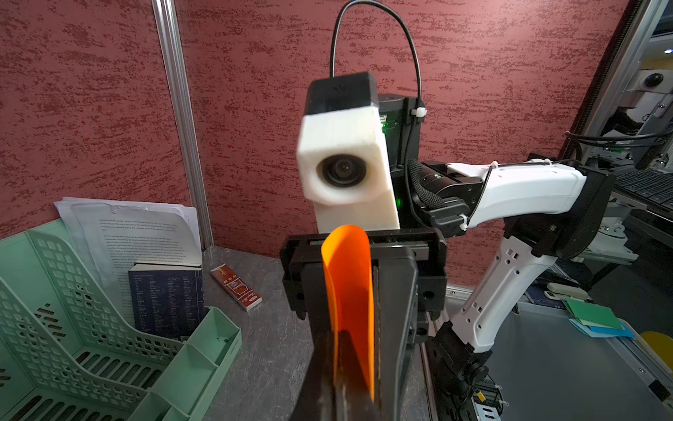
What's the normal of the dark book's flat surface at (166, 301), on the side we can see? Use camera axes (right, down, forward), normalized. [0.16, 0.26, -0.95]
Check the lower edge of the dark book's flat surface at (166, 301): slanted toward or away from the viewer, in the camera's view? away
